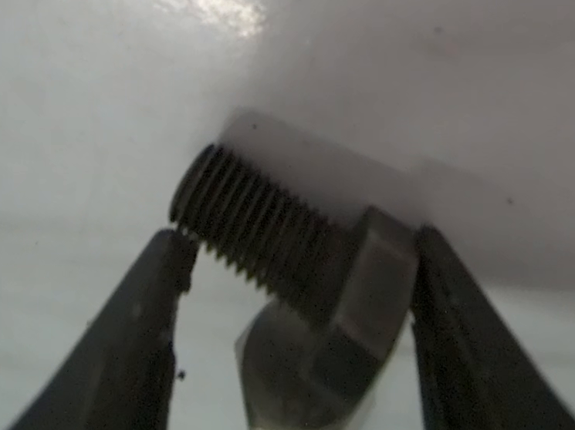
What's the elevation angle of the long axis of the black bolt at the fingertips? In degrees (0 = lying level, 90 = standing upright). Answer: 6°
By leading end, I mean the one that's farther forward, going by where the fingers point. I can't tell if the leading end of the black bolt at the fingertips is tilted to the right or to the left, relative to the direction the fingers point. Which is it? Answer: To the left
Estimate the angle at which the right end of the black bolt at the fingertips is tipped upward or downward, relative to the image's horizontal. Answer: 36° downward
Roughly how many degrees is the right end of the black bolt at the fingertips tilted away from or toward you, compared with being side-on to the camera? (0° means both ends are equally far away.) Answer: 3° away from me
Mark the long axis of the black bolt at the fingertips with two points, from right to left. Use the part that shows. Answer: (342, 289) and (184, 175)
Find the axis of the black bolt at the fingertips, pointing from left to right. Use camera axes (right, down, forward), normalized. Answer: (0.85, 0.52, 0.08)
